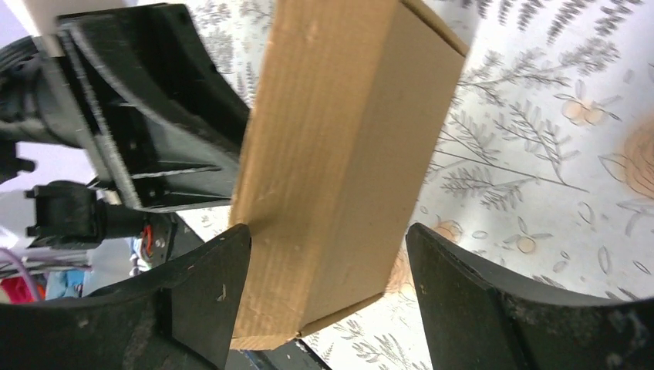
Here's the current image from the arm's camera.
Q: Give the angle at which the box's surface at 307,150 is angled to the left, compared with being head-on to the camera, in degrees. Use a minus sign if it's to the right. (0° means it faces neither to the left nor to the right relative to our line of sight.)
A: -13
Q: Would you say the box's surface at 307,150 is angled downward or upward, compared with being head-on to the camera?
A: down
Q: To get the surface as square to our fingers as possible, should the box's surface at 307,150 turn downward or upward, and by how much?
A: turn it down by 31°
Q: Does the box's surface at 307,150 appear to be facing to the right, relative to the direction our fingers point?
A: yes
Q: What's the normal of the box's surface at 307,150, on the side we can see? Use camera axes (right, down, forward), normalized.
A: (0.28, 0.29, -0.91)
